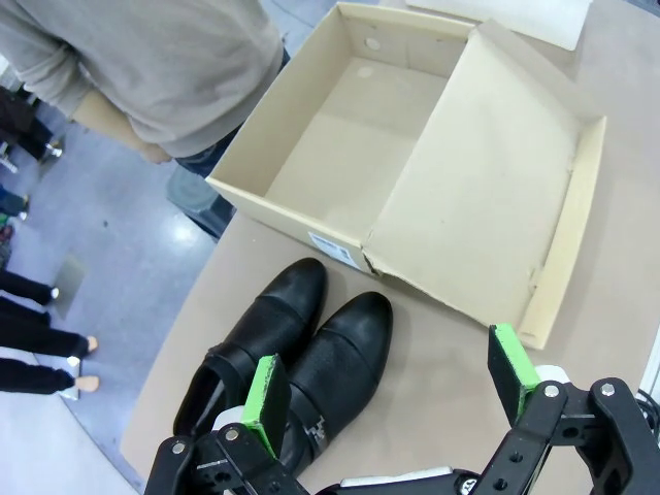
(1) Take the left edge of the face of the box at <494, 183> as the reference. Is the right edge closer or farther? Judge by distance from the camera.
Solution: farther
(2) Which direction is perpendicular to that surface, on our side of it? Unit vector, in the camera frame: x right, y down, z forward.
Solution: x=0.26, y=-0.03, z=-0.96
